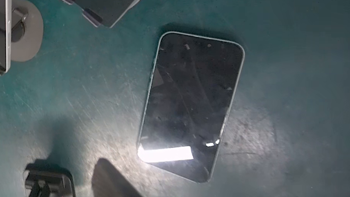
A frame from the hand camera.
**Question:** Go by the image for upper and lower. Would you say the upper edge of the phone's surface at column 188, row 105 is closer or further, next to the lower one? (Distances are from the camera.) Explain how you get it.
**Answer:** Normal (right, down, forward): (0.10, 0.32, -0.94)
Result: closer

